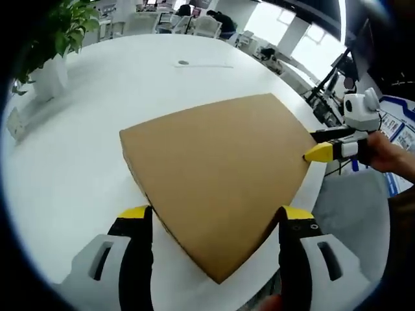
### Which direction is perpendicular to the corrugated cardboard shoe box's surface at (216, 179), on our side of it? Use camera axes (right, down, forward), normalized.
(0.28, -0.50, -0.82)

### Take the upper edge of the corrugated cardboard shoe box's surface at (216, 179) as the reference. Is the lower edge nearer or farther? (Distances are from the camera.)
Nearer

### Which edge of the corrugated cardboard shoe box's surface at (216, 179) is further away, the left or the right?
Right

